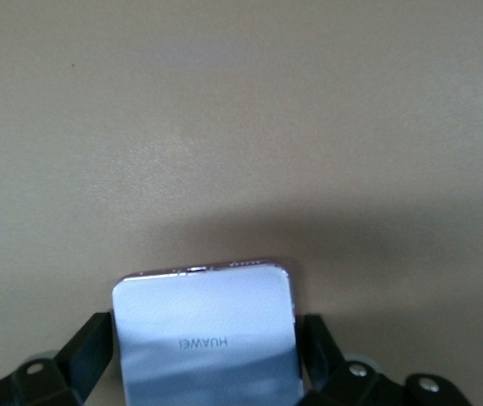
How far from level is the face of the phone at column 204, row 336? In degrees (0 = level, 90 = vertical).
2 degrees.

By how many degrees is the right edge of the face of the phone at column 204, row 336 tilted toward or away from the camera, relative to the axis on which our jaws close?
Toward by 4 degrees.

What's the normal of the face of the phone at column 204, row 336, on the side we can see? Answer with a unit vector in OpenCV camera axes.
[-0.04, -0.02, -1.00]

